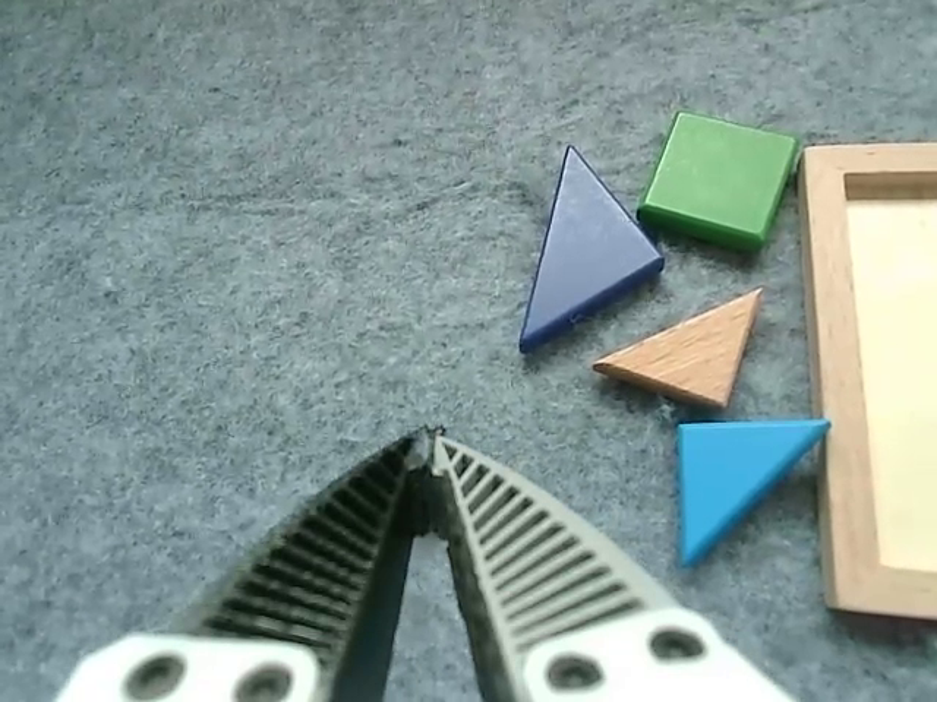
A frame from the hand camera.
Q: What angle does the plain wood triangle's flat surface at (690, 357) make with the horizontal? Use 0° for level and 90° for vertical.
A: 1°.
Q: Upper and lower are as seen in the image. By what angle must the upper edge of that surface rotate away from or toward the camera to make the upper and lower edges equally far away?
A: Turn it 19° toward the camera.
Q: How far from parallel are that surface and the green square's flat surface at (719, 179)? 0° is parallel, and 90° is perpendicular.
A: 0°.
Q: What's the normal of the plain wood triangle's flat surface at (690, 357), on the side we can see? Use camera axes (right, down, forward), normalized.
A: (-0.18, -0.33, -0.93)
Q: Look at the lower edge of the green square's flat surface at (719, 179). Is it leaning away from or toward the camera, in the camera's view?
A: Toward the camera.
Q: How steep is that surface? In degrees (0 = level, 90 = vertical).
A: 1°.
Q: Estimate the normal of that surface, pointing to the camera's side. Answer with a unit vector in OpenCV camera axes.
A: (-0.18, -0.32, -0.93)
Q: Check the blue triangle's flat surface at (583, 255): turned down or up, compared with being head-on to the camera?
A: Up.
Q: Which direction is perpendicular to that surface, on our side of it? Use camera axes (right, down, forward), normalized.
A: (-0.17, -0.33, -0.93)
